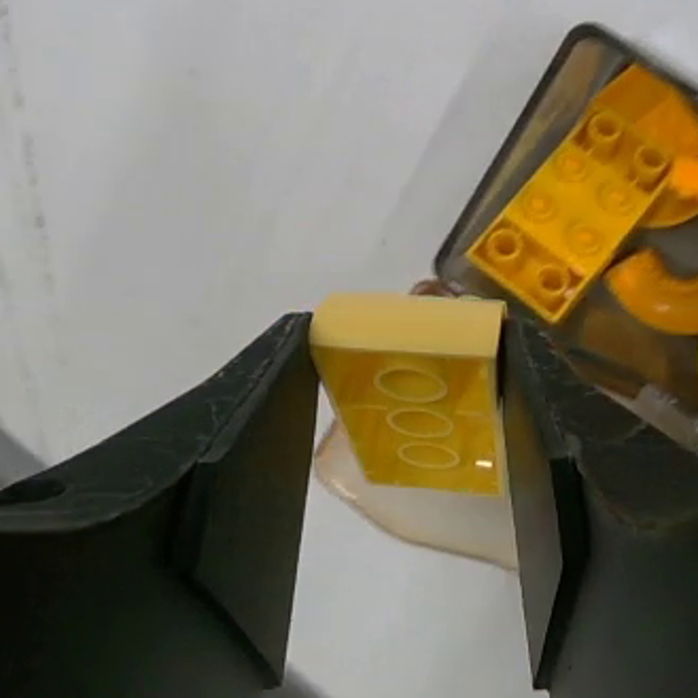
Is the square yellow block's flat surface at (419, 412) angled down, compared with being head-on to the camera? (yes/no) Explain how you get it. Normal (right, down, forward): x=-0.18, y=0.86, z=-0.48
Result: yes
